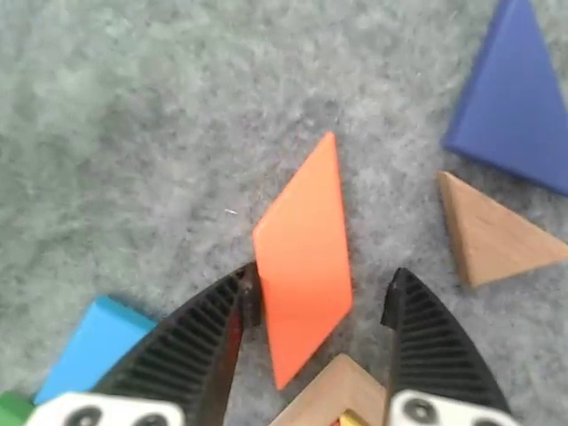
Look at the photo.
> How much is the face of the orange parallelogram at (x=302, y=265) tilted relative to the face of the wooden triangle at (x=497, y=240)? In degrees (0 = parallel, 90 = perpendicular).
2 degrees.
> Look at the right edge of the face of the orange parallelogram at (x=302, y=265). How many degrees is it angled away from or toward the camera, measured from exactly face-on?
6 degrees away from the camera.
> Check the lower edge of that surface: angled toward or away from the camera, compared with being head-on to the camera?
Away from the camera.
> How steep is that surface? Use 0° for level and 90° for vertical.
2 degrees.
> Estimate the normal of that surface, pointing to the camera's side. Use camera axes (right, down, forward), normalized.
[0.05, 0.12, -0.99]
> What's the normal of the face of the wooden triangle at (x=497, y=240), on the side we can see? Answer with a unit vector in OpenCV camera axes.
[0.02, 0.13, -0.99]
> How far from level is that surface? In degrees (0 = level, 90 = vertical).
3 degrees.
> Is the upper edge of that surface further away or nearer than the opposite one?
Nearer.
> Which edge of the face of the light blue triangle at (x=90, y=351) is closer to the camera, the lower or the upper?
The upper edge.
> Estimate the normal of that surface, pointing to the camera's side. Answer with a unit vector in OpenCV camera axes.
[0.08, 0.11, -0.99]
